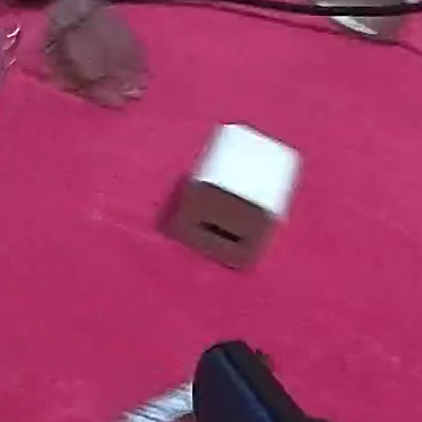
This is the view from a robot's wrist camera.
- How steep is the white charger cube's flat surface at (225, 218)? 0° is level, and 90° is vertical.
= 84 deg
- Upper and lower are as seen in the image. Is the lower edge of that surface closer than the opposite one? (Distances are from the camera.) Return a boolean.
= false
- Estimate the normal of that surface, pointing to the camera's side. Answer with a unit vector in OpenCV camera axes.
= (-0.25, 0.56, -0.79)
